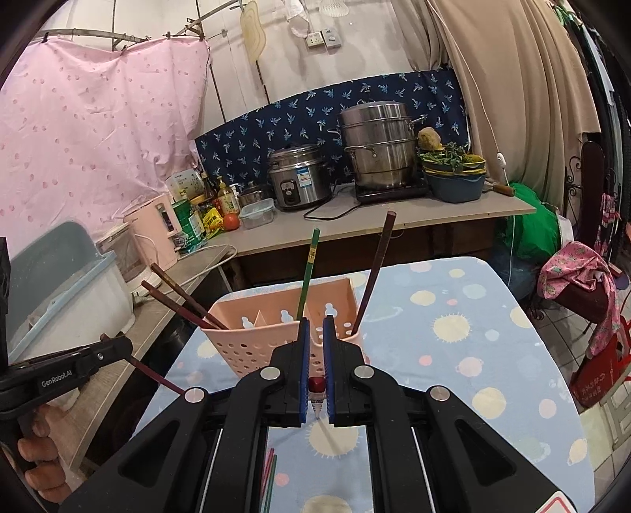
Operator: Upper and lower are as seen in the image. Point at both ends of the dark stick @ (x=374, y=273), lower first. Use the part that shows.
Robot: (x=352, y=335) and (x=392, y=211)
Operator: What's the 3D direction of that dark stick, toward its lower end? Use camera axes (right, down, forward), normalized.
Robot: (-0.11, 0.82, 0.56)
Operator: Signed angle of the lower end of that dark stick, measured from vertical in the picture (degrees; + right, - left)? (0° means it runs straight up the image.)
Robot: -18
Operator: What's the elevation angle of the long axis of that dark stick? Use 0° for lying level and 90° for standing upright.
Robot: 67 deg
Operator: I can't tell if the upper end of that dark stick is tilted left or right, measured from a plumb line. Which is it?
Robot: Right
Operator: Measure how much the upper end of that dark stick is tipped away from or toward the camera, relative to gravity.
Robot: Toward by 7 deg
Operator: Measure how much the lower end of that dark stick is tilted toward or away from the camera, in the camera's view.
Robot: Away by 38 deg
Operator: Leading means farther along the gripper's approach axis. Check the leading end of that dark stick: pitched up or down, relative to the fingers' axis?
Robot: Down
